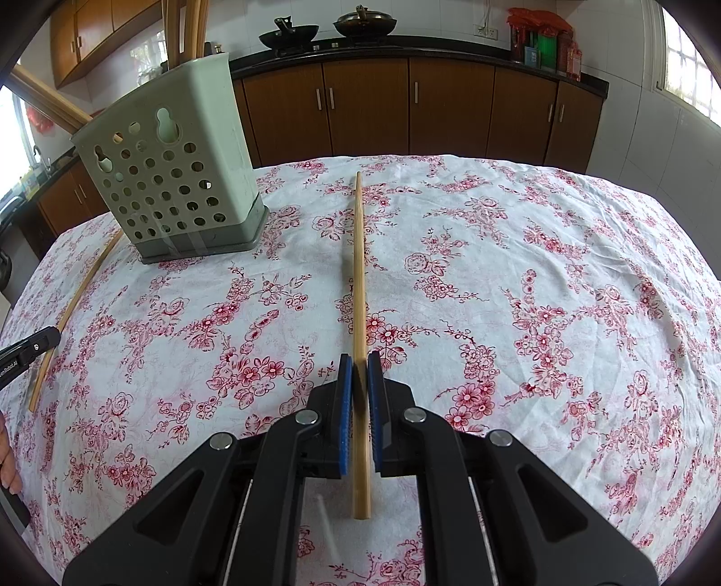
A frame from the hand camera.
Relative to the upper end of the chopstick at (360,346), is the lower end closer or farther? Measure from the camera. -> Closer.
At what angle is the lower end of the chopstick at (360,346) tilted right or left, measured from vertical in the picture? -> Right by 1 degree.
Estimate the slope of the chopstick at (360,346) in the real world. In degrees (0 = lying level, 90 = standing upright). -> 1 degree.
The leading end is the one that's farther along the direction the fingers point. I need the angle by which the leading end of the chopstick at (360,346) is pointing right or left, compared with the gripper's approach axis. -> Left by 1 degree.
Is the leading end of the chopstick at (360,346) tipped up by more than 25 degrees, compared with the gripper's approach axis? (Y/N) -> Y
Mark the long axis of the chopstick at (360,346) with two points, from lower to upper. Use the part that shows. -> (361,519) and (358,171)
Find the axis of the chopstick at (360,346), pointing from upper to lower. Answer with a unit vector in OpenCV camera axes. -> [0.01, 0.77, -0.64]
